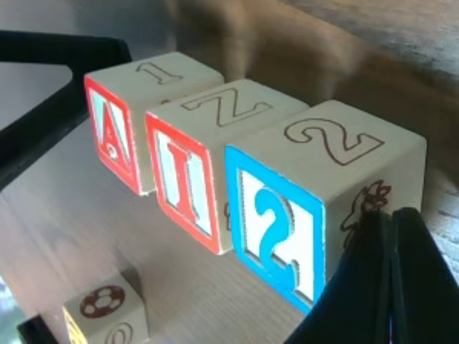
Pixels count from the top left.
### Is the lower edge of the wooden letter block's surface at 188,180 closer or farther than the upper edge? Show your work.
Normal (right, down, forward): [-0.82, 0.37, -0.44]
Result: Farther

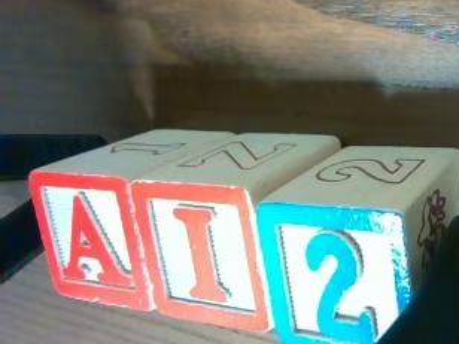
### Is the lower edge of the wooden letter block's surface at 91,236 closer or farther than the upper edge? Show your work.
Normal (right, down, forward): [-0.67, 0.35, -0.66]
Result: Farther

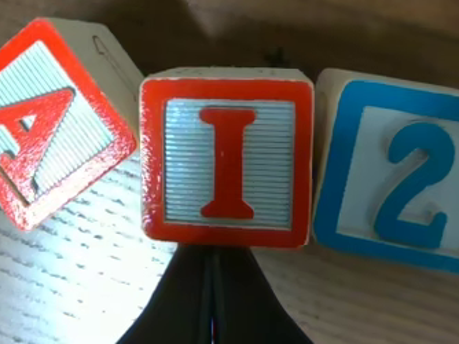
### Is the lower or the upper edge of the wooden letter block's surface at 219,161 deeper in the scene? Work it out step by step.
Normal (right, down, forward): [-0.08, 0.29, -0.95]
Result: The lower edge

